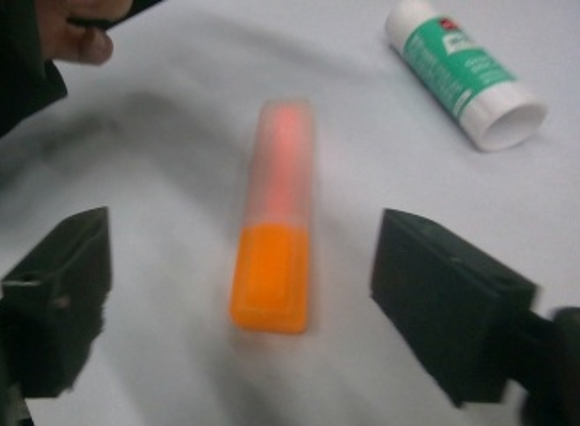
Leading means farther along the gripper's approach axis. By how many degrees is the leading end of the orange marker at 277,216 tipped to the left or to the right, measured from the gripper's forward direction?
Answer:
15 degrees to the right
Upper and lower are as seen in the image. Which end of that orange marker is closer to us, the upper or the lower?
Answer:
the lower end
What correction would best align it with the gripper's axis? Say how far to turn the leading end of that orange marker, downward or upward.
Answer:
turn it 35 degrees downward
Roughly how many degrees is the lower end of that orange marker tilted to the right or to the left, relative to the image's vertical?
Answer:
7 degrees to the left
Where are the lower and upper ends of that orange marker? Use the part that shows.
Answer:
263,331 and 291,101
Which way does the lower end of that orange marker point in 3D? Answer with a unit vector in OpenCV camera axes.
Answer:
[-0.08, 0.78, -0.62]
